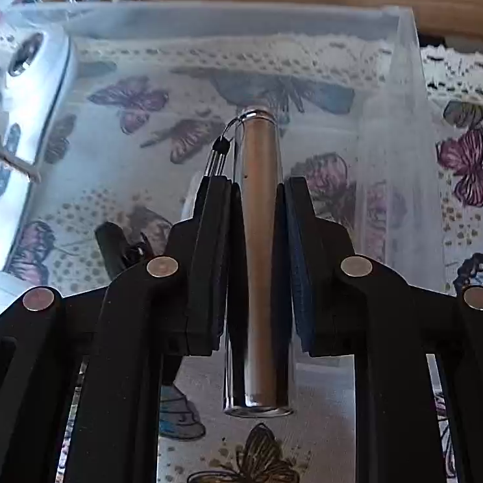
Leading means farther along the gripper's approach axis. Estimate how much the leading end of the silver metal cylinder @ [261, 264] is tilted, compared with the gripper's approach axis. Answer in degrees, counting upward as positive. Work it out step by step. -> Ends: upper [256, 109]; lower [265, 417]
Axis, lower to upper (right, down, forward): [0.00, -0.89, 0.47]
Fingers: [0.03, -0.59, 0.81]
Result: 26
